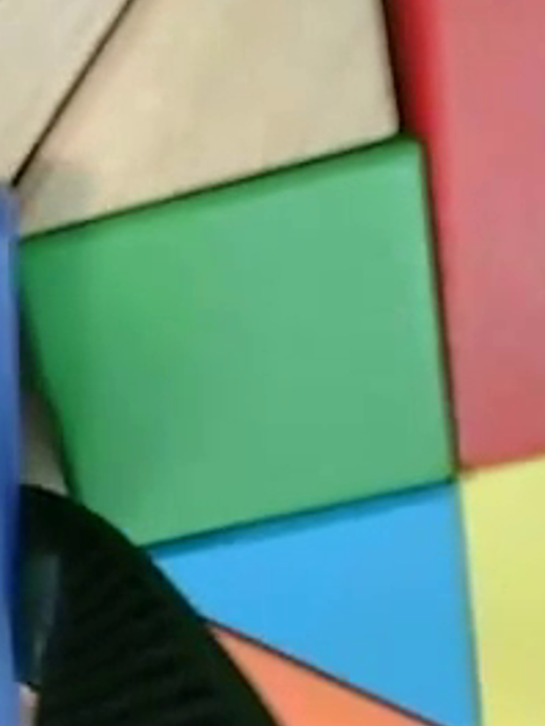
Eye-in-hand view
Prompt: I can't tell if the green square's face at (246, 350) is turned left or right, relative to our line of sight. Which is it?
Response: Right

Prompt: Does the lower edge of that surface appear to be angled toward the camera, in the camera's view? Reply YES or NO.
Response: NO

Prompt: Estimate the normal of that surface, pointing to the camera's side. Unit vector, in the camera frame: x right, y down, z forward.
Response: x=0.29, y=0.48, z=-0.83

